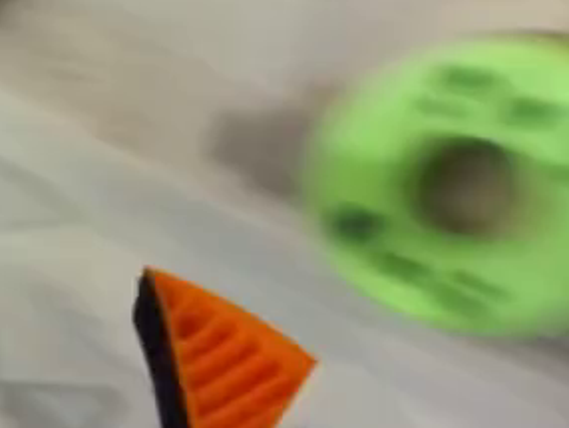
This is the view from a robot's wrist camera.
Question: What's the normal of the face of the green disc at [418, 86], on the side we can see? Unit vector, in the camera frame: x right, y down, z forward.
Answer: x=-0.44, y=0.29, z=-0.85

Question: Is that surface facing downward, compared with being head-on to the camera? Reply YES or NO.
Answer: YES

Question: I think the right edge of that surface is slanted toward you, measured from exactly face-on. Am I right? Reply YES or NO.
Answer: YES

